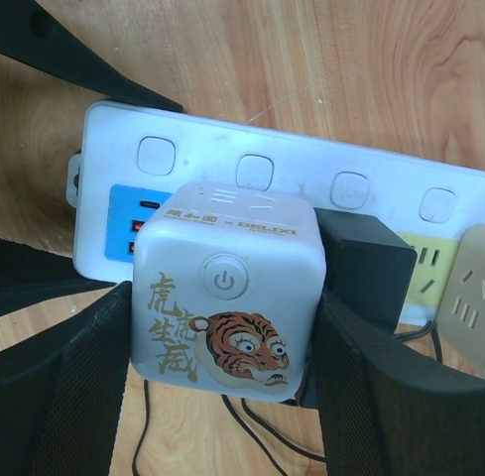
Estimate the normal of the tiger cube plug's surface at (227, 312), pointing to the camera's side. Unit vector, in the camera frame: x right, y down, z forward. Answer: (-0.06, 0.28, -0.96)
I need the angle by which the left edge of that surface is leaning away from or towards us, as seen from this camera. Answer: 6 deg away
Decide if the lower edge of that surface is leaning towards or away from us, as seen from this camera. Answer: Away
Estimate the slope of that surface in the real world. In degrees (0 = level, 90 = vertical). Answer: 8 deg
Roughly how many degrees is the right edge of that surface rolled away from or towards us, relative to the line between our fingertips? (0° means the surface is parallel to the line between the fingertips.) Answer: 3 deg towards
